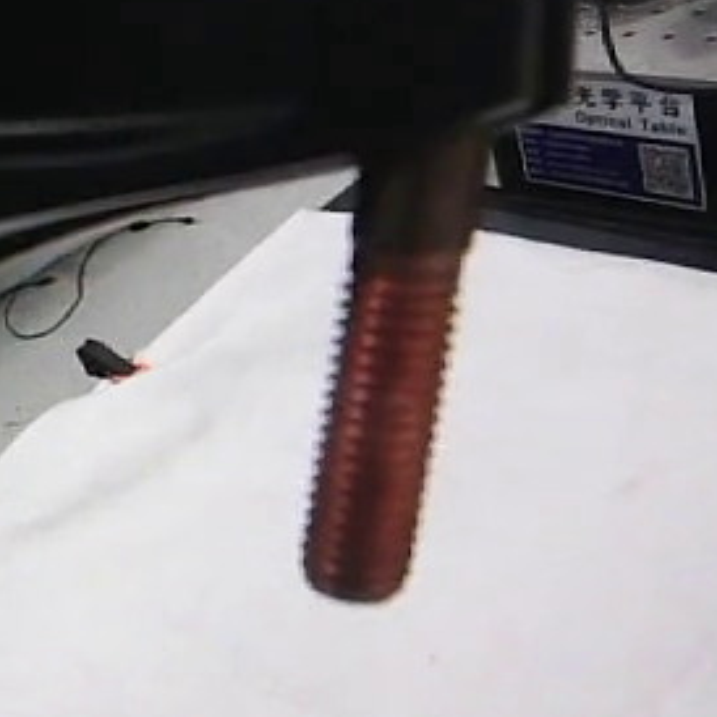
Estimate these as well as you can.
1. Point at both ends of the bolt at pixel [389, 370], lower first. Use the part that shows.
[350, 600] and [432, 129]
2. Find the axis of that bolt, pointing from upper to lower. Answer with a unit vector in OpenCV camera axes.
x=-0.14, y=0.95, z=0.29
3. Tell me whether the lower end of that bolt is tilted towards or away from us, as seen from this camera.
Away from us
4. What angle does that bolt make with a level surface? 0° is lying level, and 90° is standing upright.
59 degrees
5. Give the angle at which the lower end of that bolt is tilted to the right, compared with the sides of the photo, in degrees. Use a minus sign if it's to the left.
-10
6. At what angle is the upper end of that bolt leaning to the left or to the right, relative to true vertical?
28 degrees to the right
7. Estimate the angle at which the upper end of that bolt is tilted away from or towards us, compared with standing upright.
16 degrees away from us
